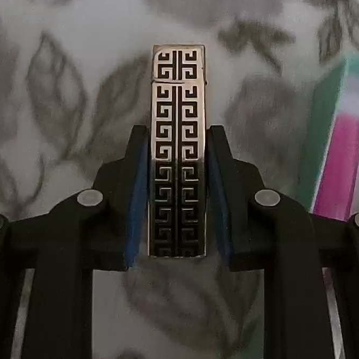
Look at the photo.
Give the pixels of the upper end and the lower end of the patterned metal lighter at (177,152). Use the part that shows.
(181,44) and (173,258)
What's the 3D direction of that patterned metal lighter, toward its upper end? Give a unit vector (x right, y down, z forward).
(0.04, -1.00, 0.06)
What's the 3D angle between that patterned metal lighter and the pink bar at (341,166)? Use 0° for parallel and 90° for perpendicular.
14°.
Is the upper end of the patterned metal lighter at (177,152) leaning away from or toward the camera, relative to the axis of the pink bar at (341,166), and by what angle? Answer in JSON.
{"direction": "away", "degrees": 4}
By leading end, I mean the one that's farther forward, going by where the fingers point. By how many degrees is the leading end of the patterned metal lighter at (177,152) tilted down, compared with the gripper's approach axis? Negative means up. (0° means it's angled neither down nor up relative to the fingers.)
-49
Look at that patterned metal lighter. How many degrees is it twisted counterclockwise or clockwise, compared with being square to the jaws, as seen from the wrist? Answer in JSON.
{"direction": "clockwise", "degrees": 3}
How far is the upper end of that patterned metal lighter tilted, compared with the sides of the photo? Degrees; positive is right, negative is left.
2
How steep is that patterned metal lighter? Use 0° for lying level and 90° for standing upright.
3°.
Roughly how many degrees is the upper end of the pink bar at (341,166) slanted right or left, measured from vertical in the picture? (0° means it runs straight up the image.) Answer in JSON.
{"direction": "right", "degrees": 10}
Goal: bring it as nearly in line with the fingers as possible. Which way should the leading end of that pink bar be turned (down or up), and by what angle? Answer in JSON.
{"turn": "down", "degrees": 53}
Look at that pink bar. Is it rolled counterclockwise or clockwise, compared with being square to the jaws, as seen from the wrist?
Clockwise.
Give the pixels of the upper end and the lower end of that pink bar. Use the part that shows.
(349,113) and (330,219)
